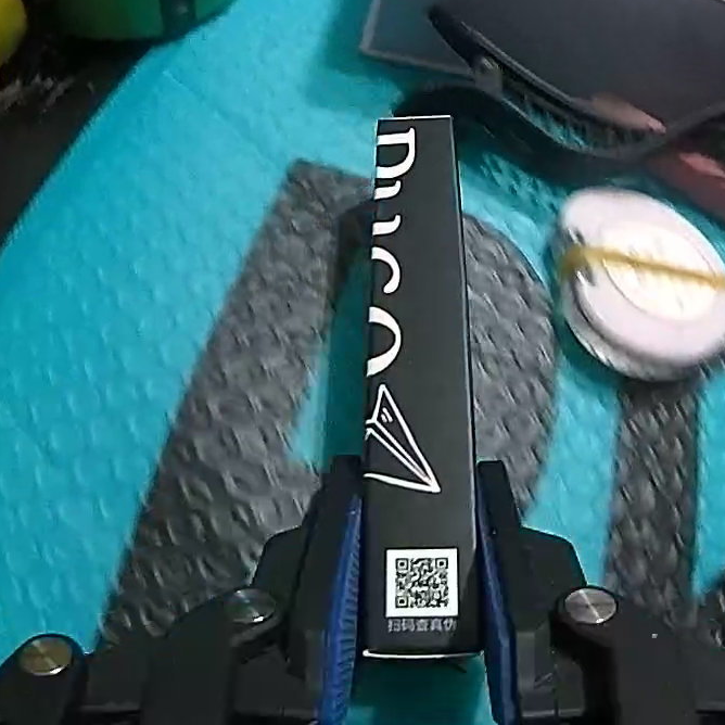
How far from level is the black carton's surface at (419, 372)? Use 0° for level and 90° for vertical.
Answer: 13°
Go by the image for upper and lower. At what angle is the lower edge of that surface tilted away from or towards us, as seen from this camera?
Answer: Towards us by 27°
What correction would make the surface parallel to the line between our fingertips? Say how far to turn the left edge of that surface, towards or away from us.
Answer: Turn it towards us by 3°
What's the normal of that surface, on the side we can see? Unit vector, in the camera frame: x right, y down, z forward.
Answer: x=-0.10, y=-0.47, z=-0.87
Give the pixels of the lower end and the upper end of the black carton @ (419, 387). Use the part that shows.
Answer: (424, 656) and (413, 117)
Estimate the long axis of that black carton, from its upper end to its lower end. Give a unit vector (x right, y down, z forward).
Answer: x=-0.03, y=0.88, z=-0.48
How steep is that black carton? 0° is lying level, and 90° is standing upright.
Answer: 1°
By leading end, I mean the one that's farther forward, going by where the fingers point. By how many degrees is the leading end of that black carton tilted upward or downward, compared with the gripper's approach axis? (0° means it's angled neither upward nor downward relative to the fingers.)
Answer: Upward by 41°
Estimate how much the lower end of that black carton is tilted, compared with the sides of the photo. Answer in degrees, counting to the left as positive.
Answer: -1
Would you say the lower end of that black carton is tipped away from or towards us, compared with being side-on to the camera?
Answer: Towards us
